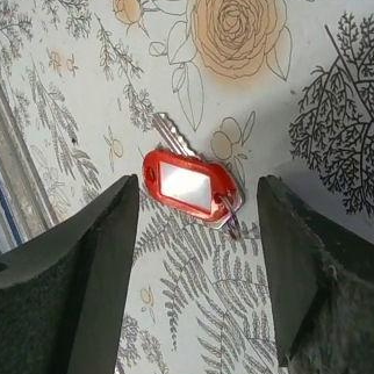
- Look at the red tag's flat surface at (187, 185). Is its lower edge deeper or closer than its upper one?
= Deeper.
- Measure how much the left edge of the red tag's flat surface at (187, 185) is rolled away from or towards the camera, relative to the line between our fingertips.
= 45 degrees away from the camera.
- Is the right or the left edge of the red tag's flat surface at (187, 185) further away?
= The left edge.
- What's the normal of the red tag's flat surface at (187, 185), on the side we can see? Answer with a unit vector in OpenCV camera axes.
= [-0.73, 0.26, -0.63]
